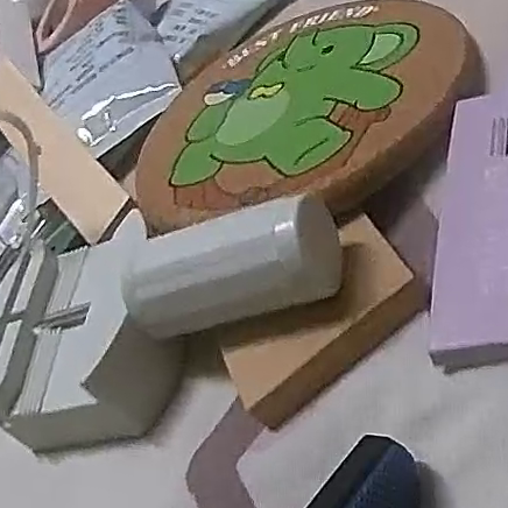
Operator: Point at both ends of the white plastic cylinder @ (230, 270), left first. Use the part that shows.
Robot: (123, 304) and (340, 239)
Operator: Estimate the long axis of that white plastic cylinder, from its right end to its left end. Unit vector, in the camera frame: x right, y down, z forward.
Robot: (-0.85, 0.24, 0.48)
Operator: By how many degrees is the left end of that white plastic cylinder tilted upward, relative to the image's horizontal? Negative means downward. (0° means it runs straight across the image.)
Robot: -17
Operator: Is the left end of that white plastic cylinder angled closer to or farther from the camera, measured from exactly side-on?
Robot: Farther.
